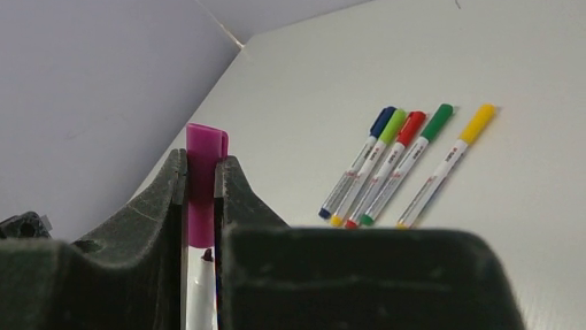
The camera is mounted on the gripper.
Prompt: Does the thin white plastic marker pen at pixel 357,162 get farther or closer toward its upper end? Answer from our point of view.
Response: Farther

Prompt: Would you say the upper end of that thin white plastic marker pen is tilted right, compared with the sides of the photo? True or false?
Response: True

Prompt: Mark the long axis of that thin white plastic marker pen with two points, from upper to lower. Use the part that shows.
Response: 392,106 and 322,218

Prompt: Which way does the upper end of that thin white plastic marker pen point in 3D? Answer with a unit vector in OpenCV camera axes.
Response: [0.54, -0.80, 0.25]

